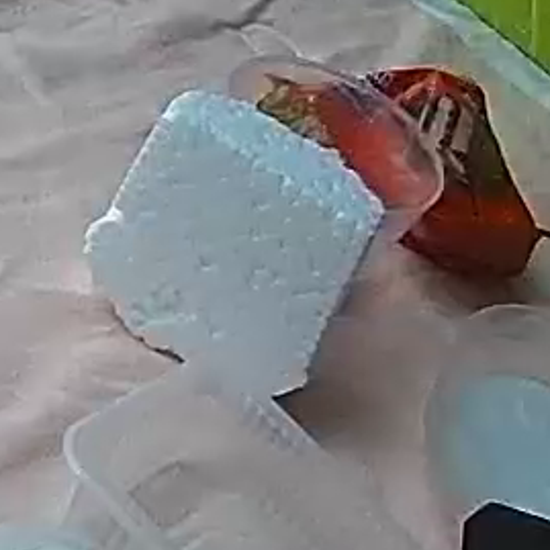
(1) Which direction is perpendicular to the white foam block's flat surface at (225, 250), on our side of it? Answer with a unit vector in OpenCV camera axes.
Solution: x=-0.34, y=0.45, z=-0.83
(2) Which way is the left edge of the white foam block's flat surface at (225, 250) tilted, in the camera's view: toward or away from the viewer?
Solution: away from the viewer
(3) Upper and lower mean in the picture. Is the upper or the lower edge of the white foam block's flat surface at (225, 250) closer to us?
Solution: the upper edge
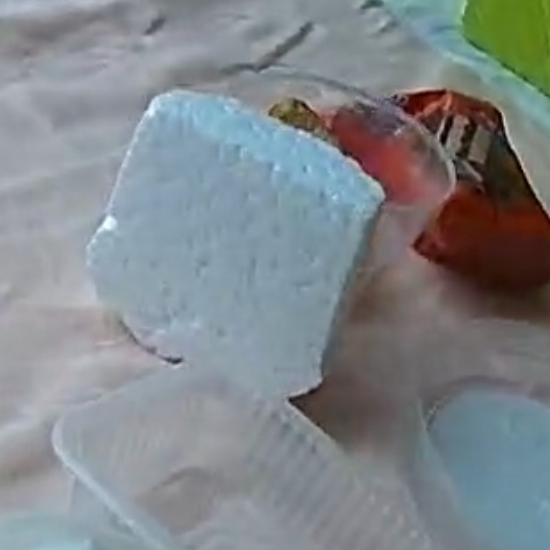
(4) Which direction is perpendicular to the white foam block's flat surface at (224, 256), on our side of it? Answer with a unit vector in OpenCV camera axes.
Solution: x=-0.37, y=0.42, z=-0.83
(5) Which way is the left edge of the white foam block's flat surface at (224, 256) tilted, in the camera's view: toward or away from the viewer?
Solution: away from the viewer
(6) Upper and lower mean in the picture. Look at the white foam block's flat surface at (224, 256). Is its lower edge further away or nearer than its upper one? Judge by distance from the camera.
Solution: further away
